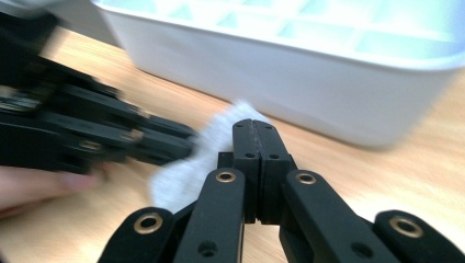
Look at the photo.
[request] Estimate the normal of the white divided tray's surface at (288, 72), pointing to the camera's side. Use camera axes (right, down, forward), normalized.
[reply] [-0.52, 0.74, -0.44]
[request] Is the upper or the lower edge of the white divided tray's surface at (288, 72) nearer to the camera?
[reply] Upper
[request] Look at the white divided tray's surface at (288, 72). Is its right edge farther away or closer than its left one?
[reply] Closer
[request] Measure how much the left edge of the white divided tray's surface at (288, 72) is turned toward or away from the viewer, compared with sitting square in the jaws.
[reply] 31° away
